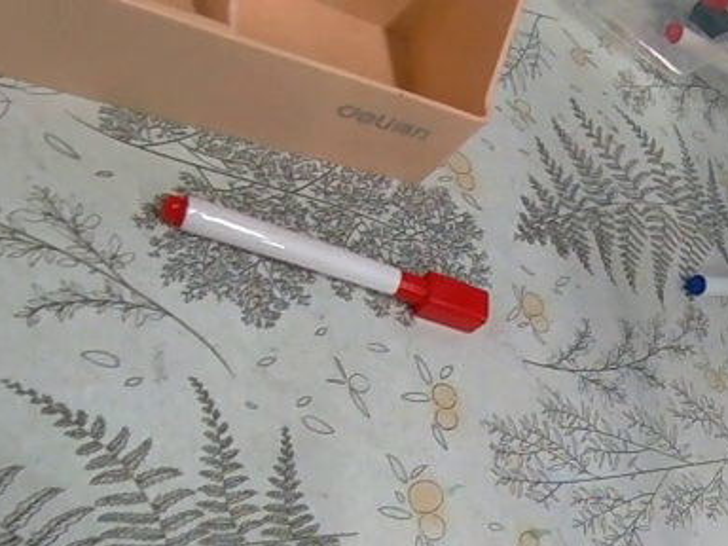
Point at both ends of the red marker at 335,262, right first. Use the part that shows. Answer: 488,314 and 161,204
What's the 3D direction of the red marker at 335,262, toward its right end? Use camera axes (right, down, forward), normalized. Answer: x=0.89, y=0.28, z=0.35
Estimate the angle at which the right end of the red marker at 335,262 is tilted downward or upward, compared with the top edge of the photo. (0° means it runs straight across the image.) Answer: Down by 19 degrees
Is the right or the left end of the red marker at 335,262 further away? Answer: Right
